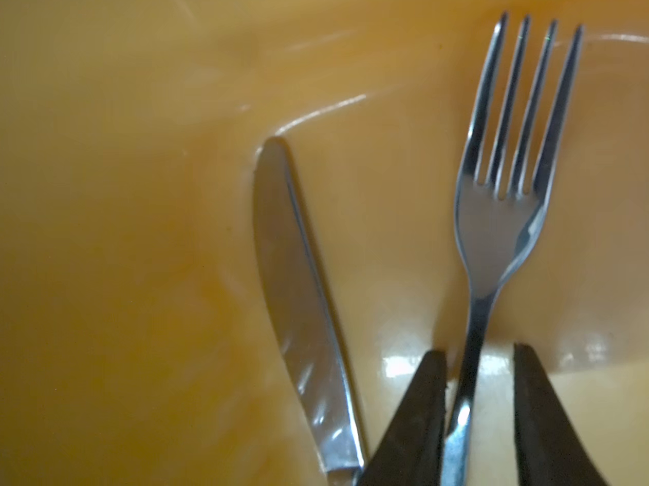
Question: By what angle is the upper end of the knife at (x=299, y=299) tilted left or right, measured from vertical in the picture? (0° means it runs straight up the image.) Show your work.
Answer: Ends: upper (x=260, y=139); lower (x=345, y=485)
Result: 14° left

